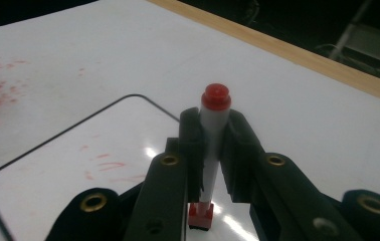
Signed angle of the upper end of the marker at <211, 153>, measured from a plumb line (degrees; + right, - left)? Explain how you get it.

Ends: upper <218, 83>; lower <203, 229>
Axis, lower to upper (right, down, forward): x=0.03, y=-0.86, z=-0.51
Up: x=0.07, y=-0.69, z=-0.72
Result: -6

